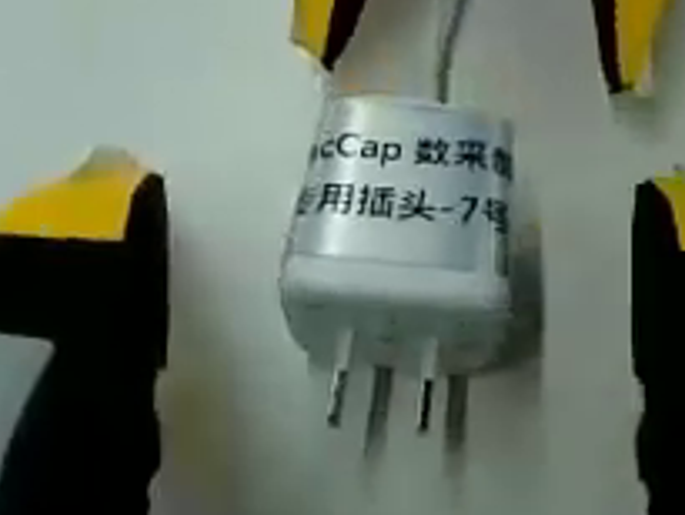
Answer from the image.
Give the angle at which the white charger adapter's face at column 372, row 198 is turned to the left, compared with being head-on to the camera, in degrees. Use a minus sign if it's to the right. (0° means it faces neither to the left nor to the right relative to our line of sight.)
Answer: 5
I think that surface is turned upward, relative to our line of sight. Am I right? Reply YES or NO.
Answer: YES
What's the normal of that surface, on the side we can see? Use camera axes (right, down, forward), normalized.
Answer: x=-0.11, y=-0.37, z=-0.92
